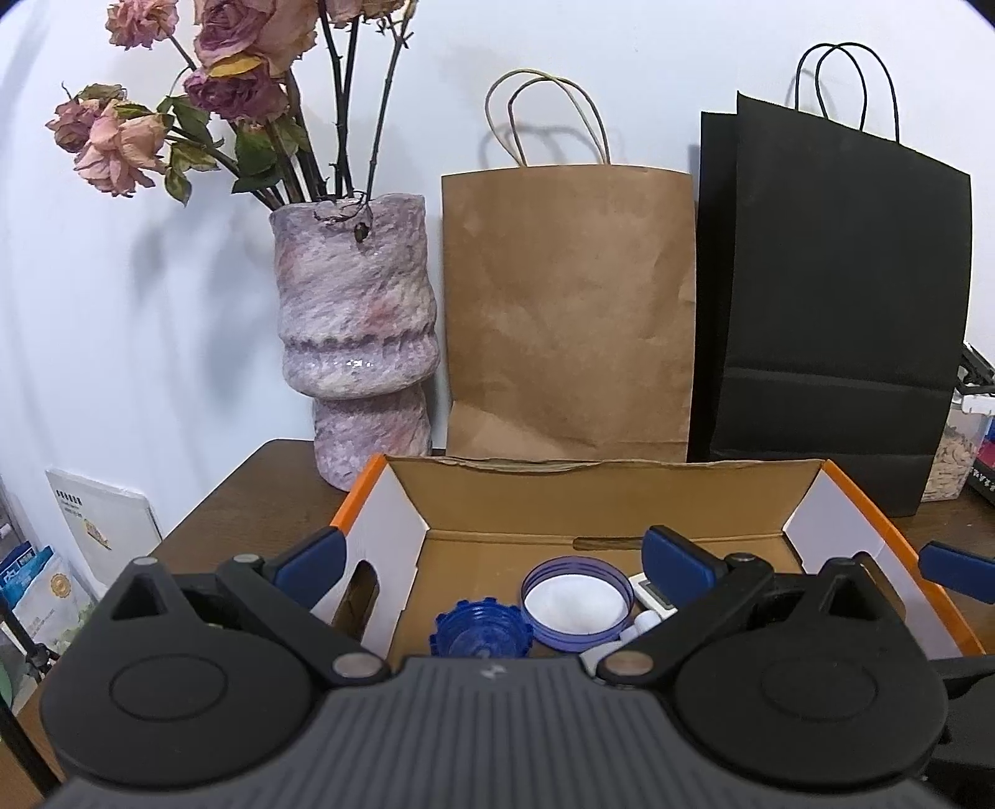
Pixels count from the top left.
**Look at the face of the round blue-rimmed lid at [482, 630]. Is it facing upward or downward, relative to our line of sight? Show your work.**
Normal (right, down, forward): x=-0.02, y=-0.88, z=-0.47
Result: up

